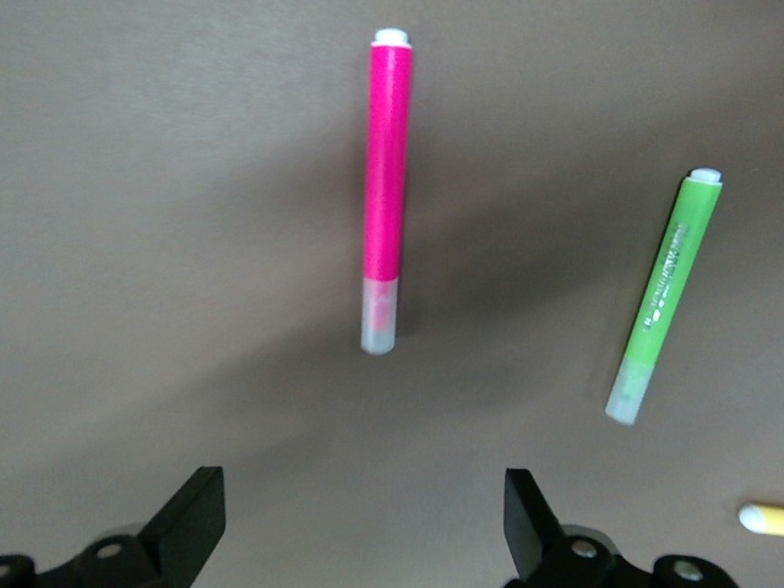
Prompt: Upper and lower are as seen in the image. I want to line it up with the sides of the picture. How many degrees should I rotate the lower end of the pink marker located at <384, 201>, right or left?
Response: turn it 2° right

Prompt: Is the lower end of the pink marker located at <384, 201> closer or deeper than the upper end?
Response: deeper

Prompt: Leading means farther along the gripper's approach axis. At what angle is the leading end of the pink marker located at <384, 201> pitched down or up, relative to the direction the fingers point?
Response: 71° down

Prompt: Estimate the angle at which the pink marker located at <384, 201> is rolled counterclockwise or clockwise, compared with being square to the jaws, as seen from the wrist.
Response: 4° clockwise

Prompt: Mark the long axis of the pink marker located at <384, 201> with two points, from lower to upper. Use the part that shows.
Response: <378, 353> and <390, 28>

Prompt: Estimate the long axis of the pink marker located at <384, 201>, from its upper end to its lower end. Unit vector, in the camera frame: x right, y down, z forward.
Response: x=-0.04, y=0.92, z=0.39

